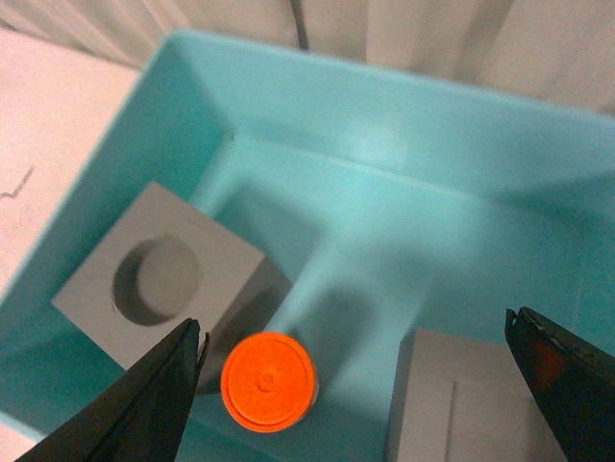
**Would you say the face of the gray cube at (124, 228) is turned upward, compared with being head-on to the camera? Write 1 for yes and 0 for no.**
1

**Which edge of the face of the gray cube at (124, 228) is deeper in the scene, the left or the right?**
Left.

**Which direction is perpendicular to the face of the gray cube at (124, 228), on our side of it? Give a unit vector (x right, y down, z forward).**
(-0.13, -0.36, -0.92)

